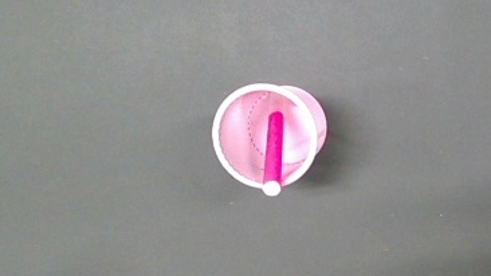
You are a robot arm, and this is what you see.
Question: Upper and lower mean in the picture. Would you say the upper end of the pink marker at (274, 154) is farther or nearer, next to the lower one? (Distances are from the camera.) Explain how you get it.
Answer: Ends: upper (276, 111); lower (271, 196)
Axis, lower to upper (right, down, forward): (0.08, -0.67, 0.74)
Result: Farther.

